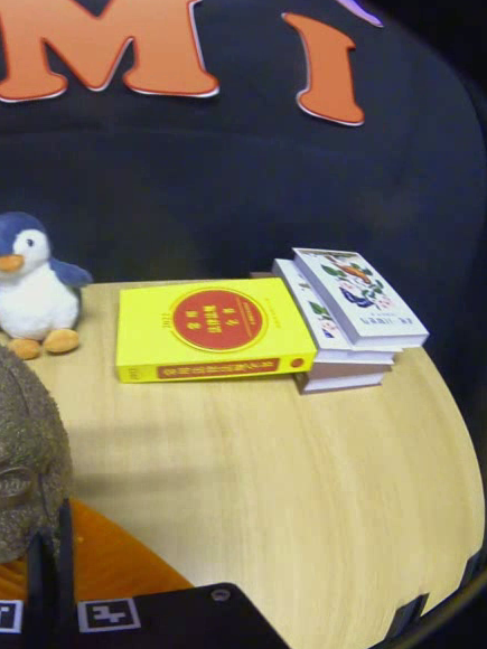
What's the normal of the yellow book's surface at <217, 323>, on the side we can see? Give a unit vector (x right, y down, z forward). (0.08, -0.72, -0.69)
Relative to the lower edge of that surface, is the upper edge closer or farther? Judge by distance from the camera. Farther
